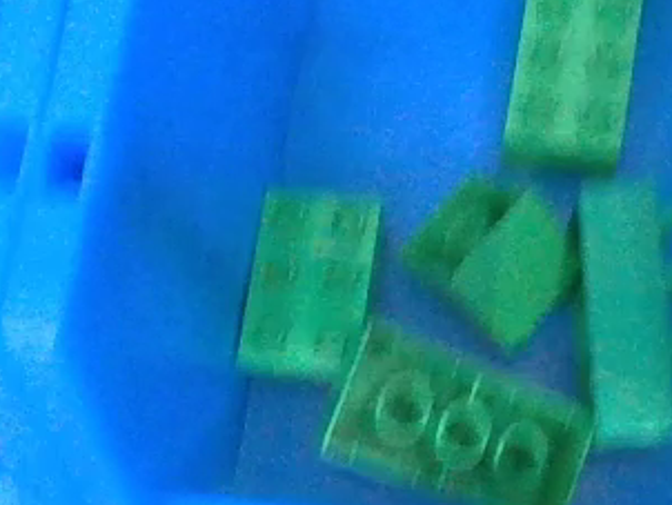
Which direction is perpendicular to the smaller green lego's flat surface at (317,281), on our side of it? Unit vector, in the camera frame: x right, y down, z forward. [-0.11, -0.34, -0.93]
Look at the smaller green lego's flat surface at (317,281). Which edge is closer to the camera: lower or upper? the lower edge
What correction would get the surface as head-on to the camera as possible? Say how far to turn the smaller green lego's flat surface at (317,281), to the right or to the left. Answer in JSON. {"turn": "right", "degrees": 8}
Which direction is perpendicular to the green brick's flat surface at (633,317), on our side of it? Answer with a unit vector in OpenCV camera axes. [-0.16, -0.29, -0.94]
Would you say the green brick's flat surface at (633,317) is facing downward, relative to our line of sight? no
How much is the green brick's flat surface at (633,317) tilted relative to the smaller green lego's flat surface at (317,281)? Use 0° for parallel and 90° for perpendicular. 4 degrees
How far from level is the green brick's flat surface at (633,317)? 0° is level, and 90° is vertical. 1 degree
